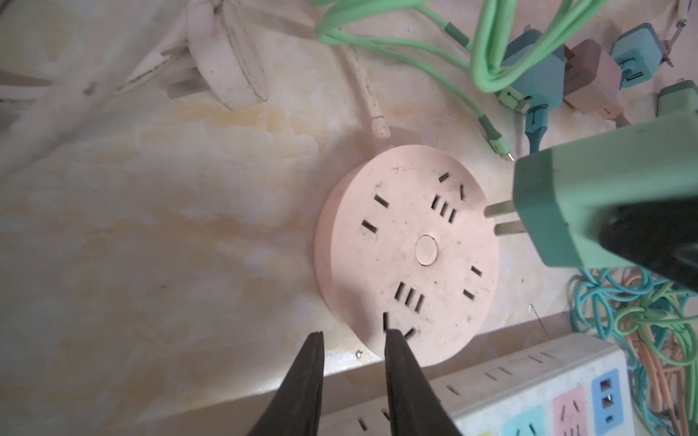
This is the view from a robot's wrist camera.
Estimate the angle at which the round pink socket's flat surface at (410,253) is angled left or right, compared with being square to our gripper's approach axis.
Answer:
Right by 25 degrees
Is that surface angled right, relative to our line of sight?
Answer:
Yep
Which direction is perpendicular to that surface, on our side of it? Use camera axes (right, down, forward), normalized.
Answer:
(0.37, -0.06, -0.93)
